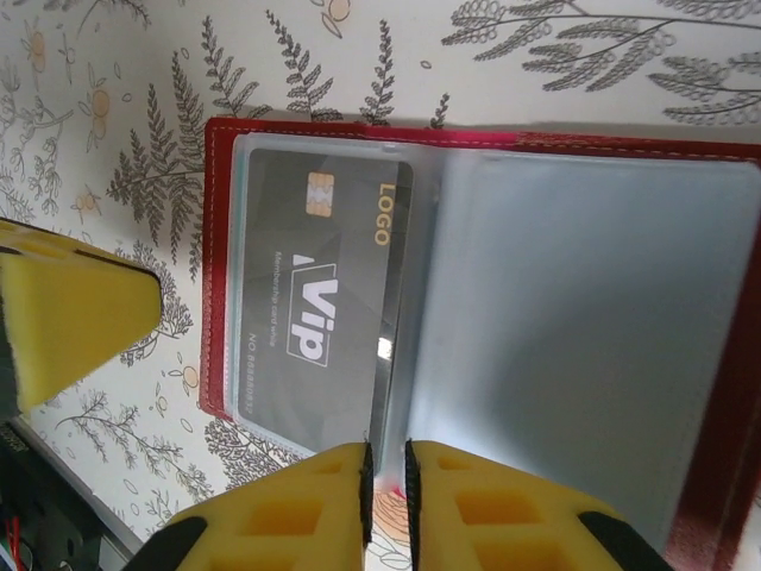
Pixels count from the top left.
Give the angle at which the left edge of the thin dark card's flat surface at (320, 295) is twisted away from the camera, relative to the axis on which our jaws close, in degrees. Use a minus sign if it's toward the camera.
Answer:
32
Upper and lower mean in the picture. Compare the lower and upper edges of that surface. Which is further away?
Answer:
The lower edge.
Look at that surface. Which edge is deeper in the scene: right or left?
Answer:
The left edge.
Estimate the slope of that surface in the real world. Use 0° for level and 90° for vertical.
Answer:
1 degree.
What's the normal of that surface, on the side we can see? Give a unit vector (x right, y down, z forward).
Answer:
(-0.53, 0.12, -0.84)
